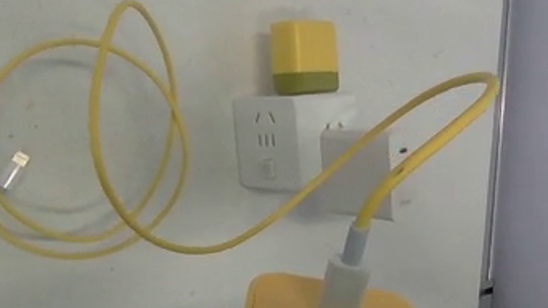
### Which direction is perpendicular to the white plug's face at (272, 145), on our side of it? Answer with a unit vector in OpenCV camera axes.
(-0.72, 0.11, -0.68)

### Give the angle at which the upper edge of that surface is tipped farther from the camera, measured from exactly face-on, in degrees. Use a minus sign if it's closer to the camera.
-9

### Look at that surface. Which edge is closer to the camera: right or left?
right

